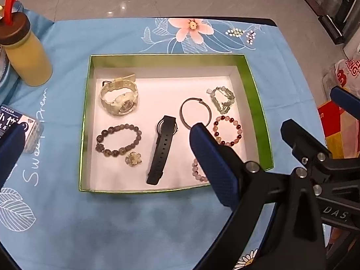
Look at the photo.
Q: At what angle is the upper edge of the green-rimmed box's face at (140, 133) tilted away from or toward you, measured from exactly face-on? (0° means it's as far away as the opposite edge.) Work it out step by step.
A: Normal (right, down, forward): [0.26, -0.25, -0.93]
Result: 15 degrees away.
